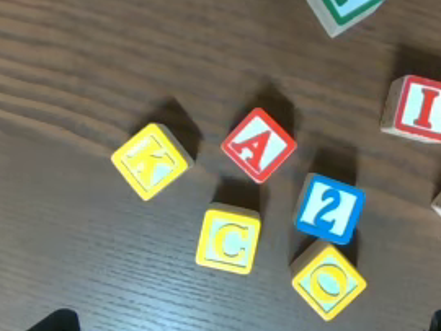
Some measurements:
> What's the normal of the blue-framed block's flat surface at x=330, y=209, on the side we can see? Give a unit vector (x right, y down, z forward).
[-0.07, 0.03, -1.00]
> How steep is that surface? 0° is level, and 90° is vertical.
1°
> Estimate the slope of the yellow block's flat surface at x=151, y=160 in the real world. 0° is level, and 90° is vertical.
1°
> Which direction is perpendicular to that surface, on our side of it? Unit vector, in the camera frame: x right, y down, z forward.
[-0.06, 0.05, -1.00]
